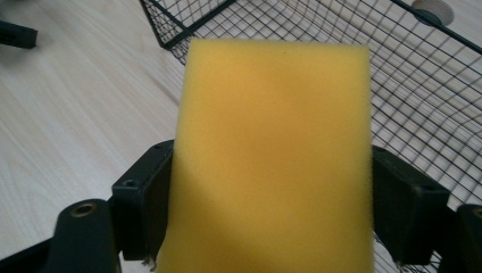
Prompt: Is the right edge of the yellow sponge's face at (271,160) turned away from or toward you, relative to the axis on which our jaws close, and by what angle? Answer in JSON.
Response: {"direction": "toward", "degrees": 3}

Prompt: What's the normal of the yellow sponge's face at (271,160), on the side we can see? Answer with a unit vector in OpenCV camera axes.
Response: x=-0.04, y=-0.17, z=-0.99

